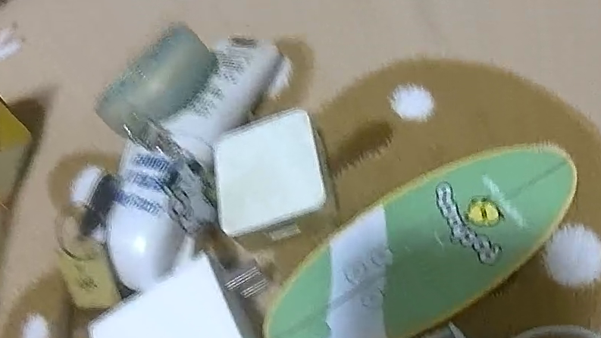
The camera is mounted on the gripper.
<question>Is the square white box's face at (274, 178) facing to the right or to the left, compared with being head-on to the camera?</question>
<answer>Left</answer>
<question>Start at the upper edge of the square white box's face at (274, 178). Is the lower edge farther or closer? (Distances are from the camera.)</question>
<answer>Closer</answer>
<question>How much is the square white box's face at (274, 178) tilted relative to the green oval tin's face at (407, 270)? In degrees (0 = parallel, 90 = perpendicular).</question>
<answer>4 degrees</answer>
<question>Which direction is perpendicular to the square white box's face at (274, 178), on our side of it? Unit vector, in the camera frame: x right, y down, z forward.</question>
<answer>x=-0.30, y=-0.47, z=-0.83</answer>
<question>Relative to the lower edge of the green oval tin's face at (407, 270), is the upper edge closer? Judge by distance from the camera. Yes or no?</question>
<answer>No</answer>
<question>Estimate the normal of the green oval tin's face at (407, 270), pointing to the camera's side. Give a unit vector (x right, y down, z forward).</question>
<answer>x=-0.27, y=-0.52, z=-0.81</answer>
